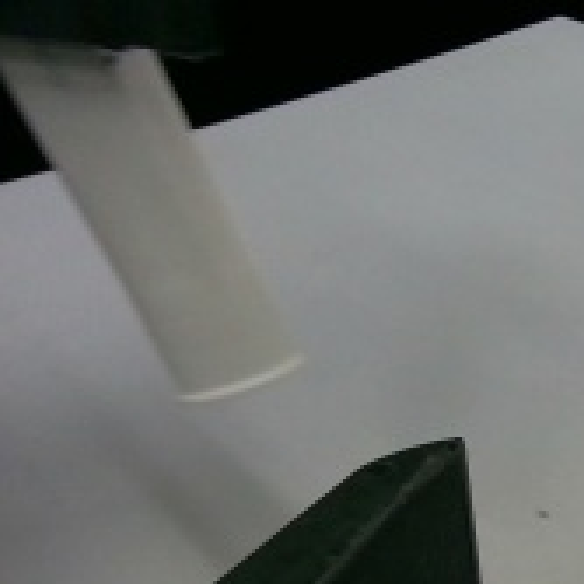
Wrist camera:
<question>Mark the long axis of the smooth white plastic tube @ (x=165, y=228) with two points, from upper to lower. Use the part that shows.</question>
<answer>(x=62, y=34) and (x=246, y=388)</answer>
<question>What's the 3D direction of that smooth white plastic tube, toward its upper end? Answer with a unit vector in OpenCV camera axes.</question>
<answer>(-0.34, -0.93, -0.15)</answer>
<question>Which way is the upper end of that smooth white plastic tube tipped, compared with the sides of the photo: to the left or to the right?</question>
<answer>Left.</answer>
